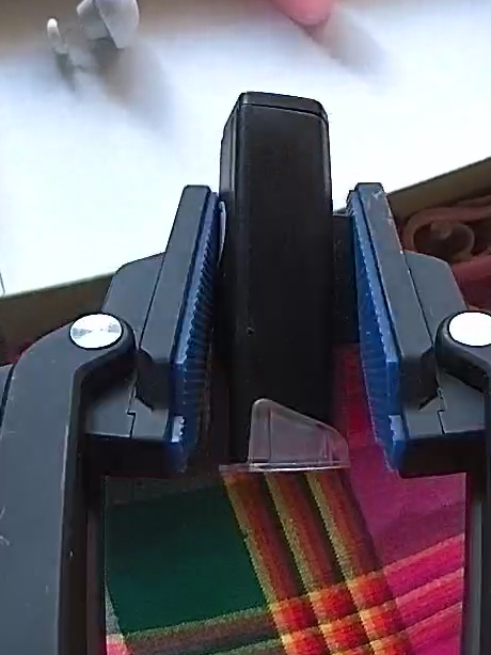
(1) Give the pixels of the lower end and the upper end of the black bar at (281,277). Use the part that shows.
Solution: (282,460) and (279,91)
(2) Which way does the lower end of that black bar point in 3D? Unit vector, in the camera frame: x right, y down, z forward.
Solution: [-0.01, 0.99, -0.14]
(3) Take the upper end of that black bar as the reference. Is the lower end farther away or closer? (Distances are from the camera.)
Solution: closer
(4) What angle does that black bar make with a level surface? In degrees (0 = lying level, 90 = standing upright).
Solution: 9°
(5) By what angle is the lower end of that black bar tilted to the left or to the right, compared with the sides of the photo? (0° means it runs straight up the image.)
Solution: 0°
